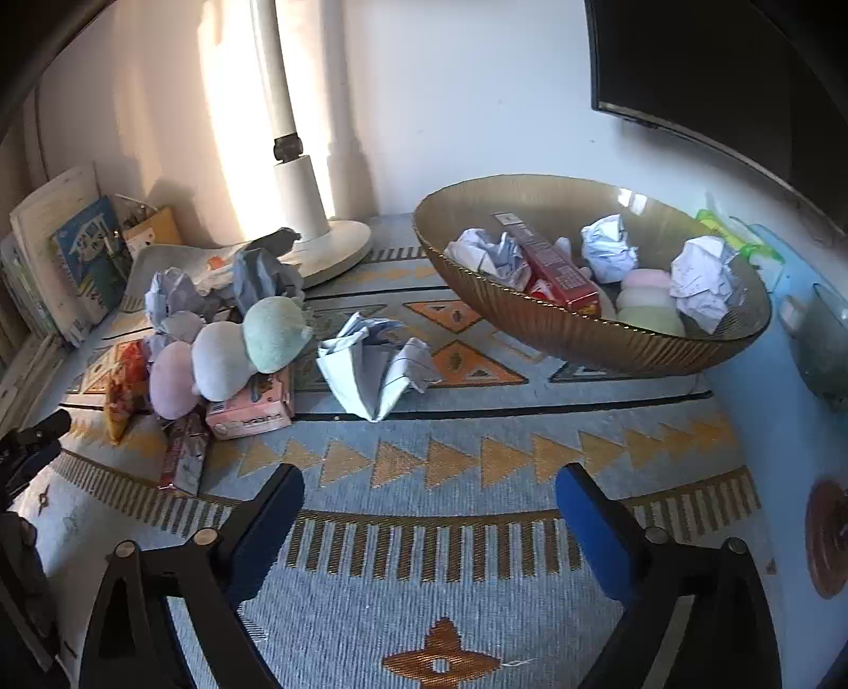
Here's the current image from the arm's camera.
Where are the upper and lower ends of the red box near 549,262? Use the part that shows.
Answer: 497,210 and 597,318
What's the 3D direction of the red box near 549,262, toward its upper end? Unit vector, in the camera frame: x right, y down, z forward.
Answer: (-0.13, -0.65, 0.75)
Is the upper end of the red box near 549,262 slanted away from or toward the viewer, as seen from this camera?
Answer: Away
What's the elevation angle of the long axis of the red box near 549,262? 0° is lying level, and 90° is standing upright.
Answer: 0 degrees
